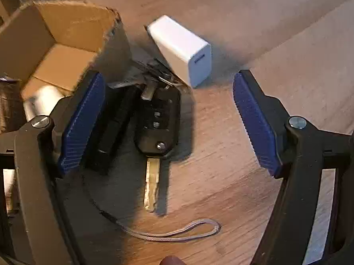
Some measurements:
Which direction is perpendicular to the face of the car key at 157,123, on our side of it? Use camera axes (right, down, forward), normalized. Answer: [-0.11, -0.34, -0.93]
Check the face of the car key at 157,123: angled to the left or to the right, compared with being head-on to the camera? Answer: Left
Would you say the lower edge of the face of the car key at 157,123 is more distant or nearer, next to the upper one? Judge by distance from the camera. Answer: Nearer
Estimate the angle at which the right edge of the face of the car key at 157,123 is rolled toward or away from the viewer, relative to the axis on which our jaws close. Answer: 8 deg toward
